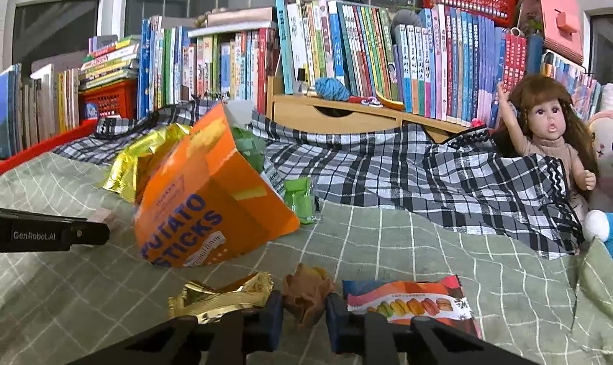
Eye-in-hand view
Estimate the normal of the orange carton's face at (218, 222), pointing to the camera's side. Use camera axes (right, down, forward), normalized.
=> (0.41, 0.52, -0.75)
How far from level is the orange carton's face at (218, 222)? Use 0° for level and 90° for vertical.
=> 85 degrees
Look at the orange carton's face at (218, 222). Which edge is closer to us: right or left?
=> left
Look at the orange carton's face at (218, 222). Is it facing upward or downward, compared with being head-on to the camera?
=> down
